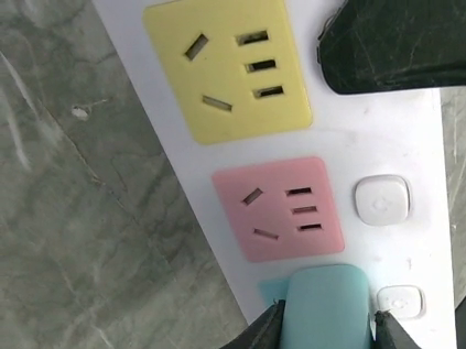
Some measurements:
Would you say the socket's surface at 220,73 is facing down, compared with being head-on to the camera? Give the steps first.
Normal (right, down, forward): x=-0.32, y=0.49, z=-0.81
Result: Yep.
